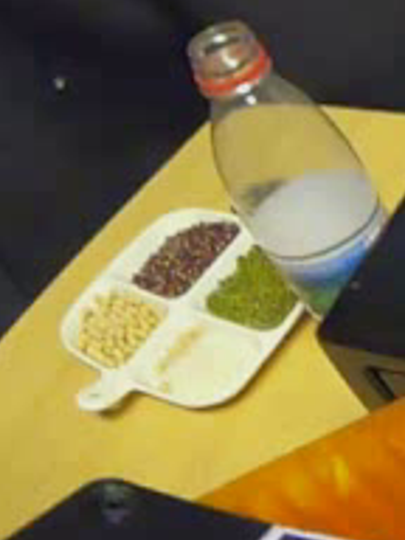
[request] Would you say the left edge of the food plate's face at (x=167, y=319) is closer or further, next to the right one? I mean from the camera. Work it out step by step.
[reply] Normal (right, down, forward): x=-0.48, y=-0.63, z=-0.61
Result: further
